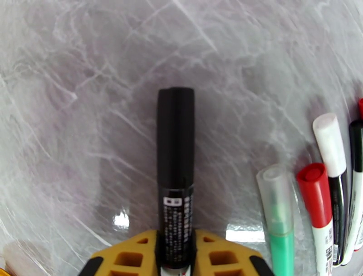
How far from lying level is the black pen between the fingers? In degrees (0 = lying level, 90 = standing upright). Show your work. Ends: upper <176, 87>; lower <176, 269>
Axis, lower to upper (right, down, forward): [0.00, -0.99, -0.15]
Up: [0.00, 0.15, -0.99]
Result: 0 degrees
